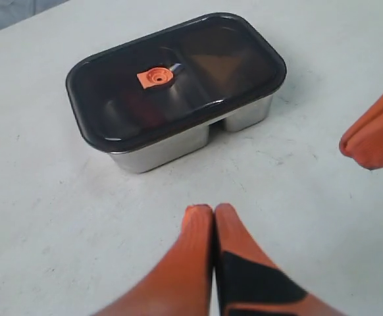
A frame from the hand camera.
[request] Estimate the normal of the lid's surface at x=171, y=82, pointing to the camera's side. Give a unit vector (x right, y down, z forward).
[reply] [-0.15, -0.56, -0.82]
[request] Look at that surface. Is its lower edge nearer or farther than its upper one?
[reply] nearer
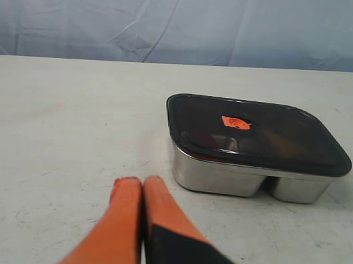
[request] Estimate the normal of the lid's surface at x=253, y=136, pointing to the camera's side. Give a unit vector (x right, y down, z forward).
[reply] [0.17, -0.83, -0.53]
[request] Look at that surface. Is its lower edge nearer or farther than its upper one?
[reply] nearer
